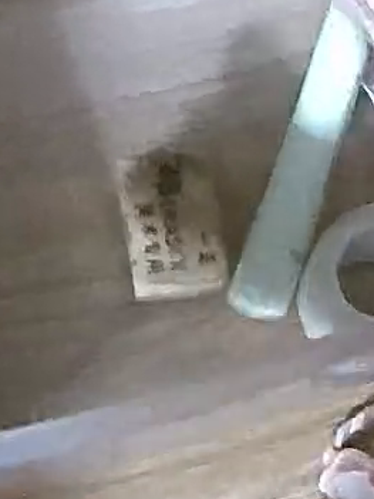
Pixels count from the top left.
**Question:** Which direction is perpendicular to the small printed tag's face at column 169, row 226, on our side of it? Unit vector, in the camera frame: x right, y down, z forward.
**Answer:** (0.09, -0.35, -0.93)

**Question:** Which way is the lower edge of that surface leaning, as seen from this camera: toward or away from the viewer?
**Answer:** toward the viewer

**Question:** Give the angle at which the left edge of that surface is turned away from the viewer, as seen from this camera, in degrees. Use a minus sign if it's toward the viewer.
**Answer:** -5

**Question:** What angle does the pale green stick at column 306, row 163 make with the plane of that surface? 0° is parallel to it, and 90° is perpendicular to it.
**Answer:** 0°

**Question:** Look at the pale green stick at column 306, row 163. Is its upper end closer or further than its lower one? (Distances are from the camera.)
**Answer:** further

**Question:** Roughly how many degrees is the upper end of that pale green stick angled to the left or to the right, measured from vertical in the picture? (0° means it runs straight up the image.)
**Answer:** to the right by 19°

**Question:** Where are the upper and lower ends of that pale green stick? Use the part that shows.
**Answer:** column 356, row 5 and column 251, row 319

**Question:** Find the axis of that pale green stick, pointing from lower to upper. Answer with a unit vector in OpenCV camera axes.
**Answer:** (0.35, -0.87, 0.36)

